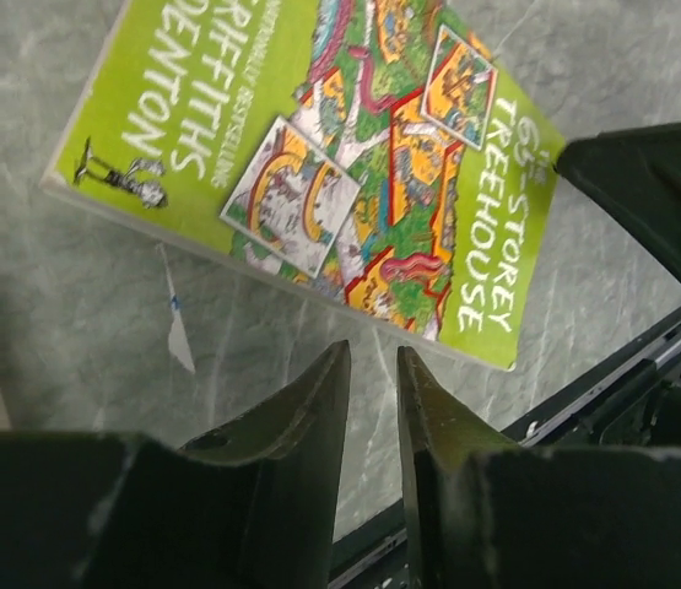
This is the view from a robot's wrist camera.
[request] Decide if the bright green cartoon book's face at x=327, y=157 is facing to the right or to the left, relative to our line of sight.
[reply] To the right.
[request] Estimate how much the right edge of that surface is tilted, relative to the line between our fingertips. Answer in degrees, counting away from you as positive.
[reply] 40
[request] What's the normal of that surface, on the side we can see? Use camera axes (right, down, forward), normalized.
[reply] (0.56, 0.08, -0.82)
